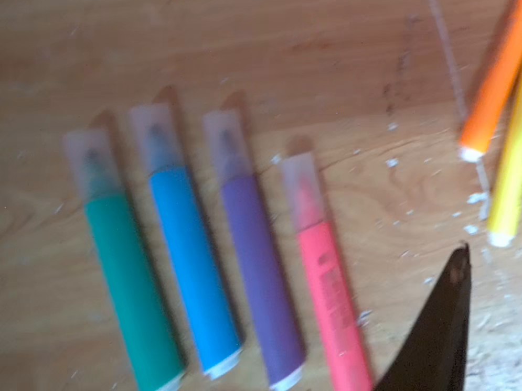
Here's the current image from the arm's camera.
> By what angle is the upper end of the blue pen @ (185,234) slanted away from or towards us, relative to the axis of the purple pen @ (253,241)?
2 degrees away
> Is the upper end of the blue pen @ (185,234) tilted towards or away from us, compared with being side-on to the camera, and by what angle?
7 degrees away
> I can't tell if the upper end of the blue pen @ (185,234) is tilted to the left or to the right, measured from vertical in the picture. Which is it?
left
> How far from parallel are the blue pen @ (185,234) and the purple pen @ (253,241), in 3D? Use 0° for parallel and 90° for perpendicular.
3 degrees
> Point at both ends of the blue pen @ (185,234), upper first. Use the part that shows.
(147,104) and (225,373)
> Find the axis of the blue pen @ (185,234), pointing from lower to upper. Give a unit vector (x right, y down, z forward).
(-0.35, -0.93, 0.13)
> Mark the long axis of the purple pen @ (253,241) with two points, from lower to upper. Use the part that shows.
(292,386) and (217,110)
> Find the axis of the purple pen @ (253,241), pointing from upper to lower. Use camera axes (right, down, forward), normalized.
(0.32, 0.94, -0.10)
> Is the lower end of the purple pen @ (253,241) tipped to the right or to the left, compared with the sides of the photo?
right
